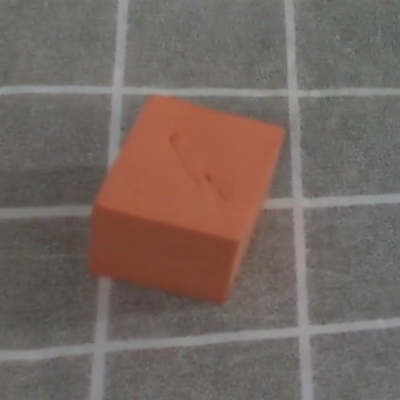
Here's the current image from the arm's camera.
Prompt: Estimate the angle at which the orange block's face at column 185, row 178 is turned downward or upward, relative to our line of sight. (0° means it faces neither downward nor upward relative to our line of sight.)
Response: up by 32°

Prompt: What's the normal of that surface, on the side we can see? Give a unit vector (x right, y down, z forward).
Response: x=0.08, y=-0.52, z=-0.85

